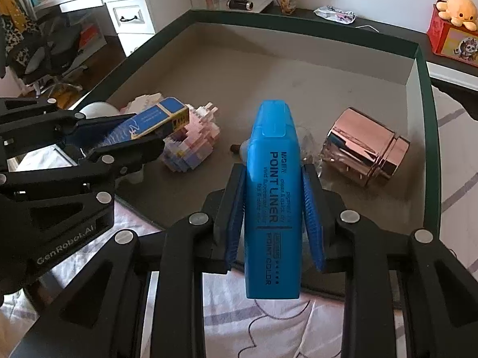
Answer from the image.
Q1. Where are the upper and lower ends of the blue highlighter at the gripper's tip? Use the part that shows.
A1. (275,100) and (270,299)

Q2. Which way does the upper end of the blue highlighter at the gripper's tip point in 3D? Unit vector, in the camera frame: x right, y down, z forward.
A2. x=0.08, y=-0.95, z=0.30

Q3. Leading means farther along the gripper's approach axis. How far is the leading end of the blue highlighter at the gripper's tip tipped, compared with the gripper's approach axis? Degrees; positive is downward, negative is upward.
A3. -41

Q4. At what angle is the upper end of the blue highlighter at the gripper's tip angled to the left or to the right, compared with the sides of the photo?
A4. Right by 2°.

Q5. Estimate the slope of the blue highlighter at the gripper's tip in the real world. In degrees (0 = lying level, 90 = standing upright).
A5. 10°.

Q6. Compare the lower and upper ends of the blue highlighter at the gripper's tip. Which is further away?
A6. Upper.

